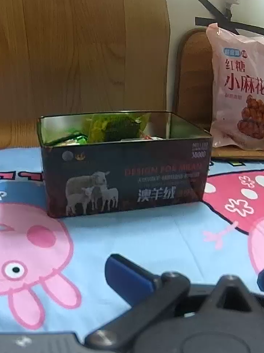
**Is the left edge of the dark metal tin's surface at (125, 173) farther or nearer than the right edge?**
Nearer.

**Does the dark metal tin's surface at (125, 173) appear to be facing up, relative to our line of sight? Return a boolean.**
False

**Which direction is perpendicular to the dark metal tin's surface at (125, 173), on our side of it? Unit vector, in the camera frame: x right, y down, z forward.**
[0.34, 0.45, -0.83]

